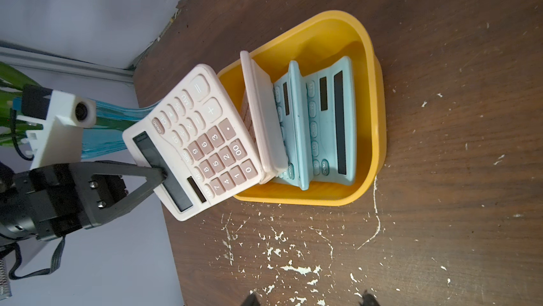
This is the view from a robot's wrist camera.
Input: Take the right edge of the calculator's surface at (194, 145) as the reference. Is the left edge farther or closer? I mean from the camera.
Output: Farther
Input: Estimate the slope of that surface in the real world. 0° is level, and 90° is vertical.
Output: 25°
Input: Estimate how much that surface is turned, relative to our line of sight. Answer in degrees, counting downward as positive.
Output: 14
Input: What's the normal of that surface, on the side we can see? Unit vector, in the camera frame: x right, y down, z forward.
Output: [-0.34, 0.20, -0.92]
